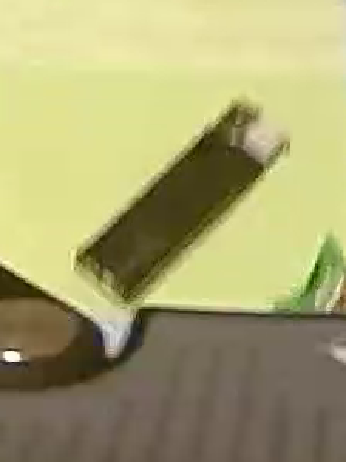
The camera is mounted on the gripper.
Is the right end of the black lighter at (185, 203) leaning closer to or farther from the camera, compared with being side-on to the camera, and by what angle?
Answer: farther by 20 degrees
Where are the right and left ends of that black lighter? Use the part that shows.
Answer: (269, 119) and (100, 286)
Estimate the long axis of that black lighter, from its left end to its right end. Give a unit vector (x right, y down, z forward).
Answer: x=0.66, y=-0.68, z=0.32
